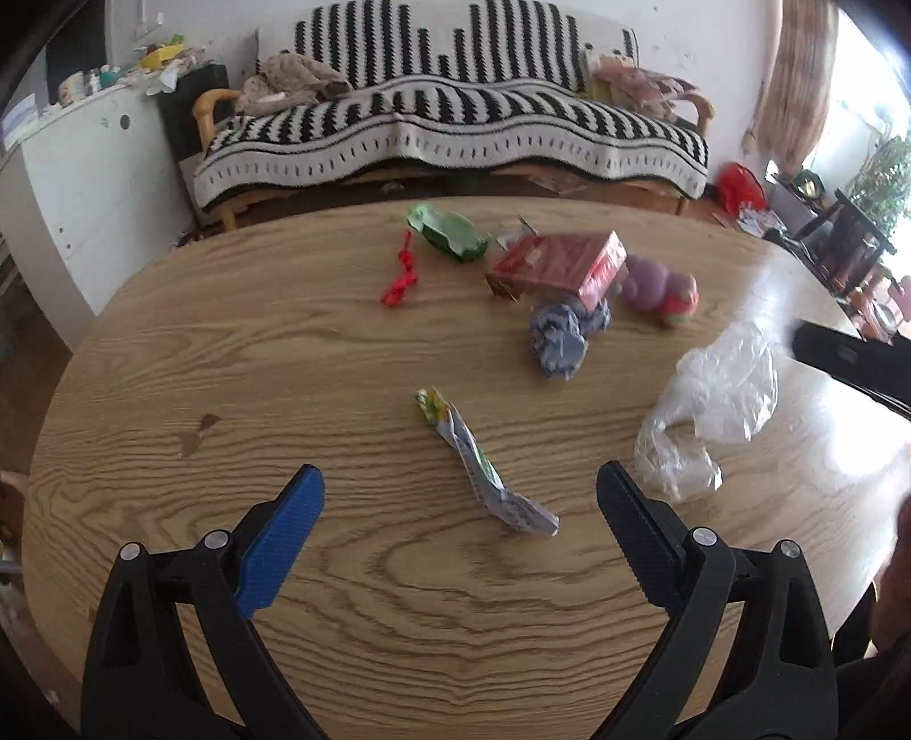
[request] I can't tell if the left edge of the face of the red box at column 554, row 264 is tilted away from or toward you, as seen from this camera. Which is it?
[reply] Away from me.
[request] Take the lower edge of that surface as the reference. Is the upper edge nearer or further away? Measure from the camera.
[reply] Further away.
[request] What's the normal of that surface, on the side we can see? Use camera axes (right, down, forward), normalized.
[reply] [-0.57, -0.52, -0.63]
